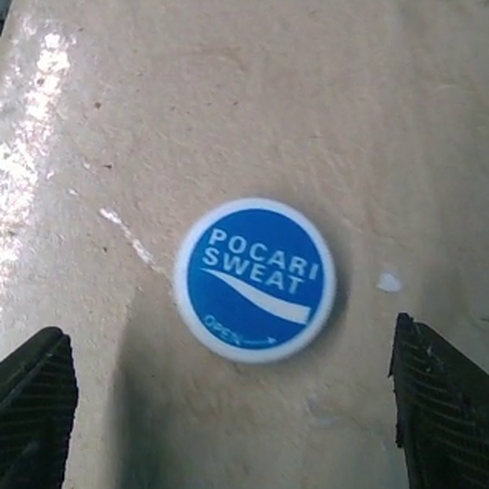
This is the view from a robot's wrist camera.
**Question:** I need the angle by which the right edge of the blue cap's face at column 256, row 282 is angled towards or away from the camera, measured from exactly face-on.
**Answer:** 5 deg away

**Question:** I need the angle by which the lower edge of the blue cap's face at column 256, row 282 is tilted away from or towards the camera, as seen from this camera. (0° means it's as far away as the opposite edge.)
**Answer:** 1 deg towards

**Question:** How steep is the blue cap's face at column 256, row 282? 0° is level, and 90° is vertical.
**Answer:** 1 deg

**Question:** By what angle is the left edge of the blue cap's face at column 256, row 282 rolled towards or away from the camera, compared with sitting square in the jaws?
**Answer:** 3 deg towards

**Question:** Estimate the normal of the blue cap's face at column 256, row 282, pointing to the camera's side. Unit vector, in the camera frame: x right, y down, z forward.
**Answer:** x=0.07, y=-0.08, z=-0.99

